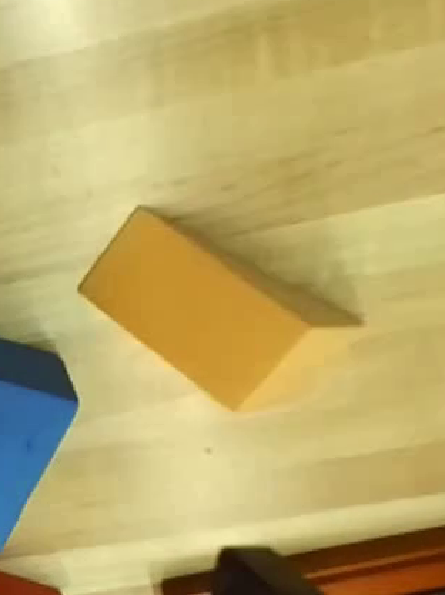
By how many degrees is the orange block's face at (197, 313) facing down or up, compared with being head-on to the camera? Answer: 0°
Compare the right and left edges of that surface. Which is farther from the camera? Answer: left
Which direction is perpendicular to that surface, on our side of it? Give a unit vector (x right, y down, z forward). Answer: [-0.31, -0.01, -0.95]
